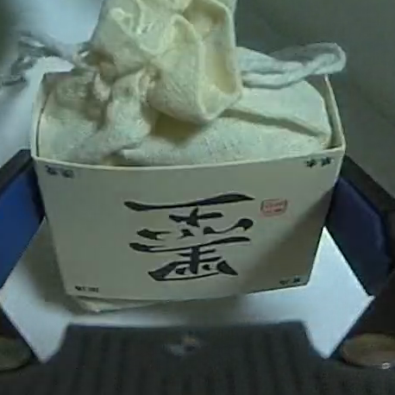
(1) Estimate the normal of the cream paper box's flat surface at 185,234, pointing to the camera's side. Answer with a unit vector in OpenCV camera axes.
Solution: x=0.06, y=0.77, z=-0.64
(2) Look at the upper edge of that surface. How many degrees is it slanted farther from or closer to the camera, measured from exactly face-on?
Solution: closer by 53 deg
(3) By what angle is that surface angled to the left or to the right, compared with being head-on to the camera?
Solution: right by 4 deg
